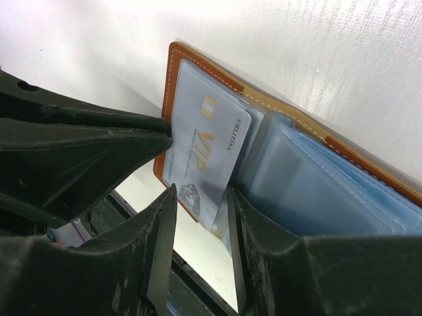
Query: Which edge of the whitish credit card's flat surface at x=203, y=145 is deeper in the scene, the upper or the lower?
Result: Lower
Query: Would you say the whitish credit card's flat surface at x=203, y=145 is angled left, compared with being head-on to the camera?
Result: Yes
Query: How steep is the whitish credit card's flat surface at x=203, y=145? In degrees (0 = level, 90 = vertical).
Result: 3°
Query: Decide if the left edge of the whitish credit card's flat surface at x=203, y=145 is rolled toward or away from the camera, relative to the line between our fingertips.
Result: Away
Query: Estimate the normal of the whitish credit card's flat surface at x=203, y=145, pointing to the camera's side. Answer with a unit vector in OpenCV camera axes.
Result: x=-0.71, y=0.28, z=-0.65
